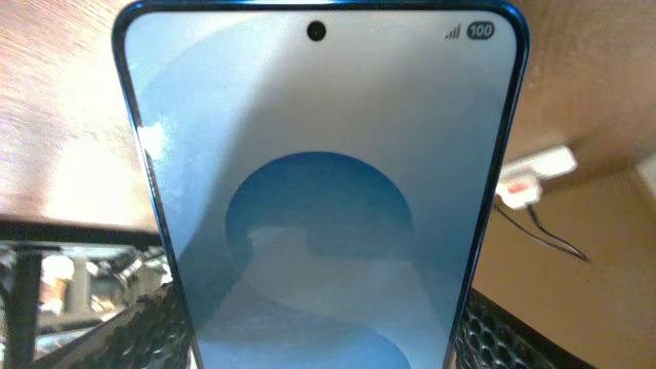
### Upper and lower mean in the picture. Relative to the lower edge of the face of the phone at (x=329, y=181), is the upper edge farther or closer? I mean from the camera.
closer

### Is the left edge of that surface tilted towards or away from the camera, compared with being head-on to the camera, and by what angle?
1 degree away from the camera

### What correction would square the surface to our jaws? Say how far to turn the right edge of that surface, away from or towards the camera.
turn it 1 degree away from the camera

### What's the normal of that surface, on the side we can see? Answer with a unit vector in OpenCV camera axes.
(-0.01, 0.43, -0.90)

